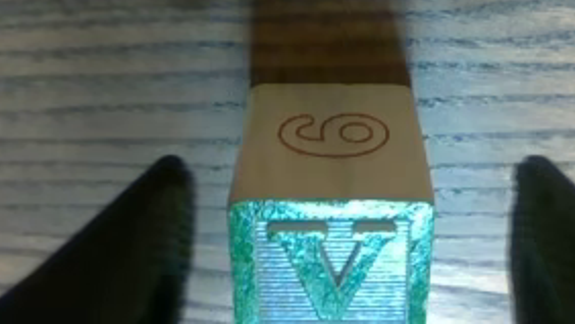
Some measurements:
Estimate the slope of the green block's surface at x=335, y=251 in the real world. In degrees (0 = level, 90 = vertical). 6°
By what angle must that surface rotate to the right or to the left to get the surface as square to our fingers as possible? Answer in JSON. {"turn": "left", "degrees": 1}
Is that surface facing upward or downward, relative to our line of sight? down
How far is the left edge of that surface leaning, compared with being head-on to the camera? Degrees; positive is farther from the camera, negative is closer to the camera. 0
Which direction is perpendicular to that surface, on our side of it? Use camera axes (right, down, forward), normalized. (-0.06, 0.54, -0.84)
